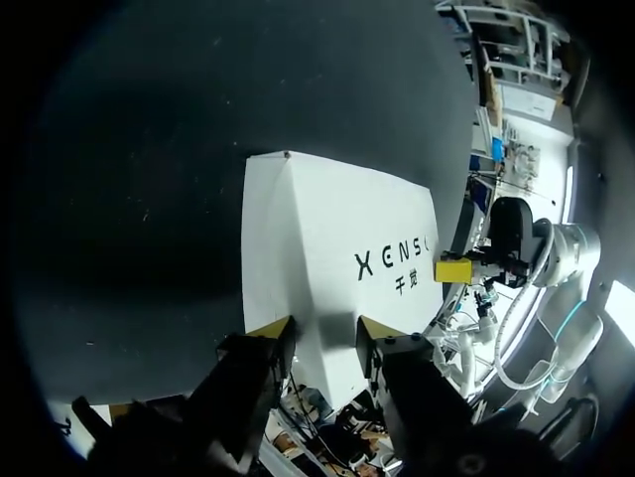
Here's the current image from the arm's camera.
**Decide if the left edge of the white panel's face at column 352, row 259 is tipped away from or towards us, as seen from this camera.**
Towards.

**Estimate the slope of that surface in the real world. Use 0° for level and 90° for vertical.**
23°.

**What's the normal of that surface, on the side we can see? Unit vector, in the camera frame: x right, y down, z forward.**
(0.63, -0.09, -0.77)

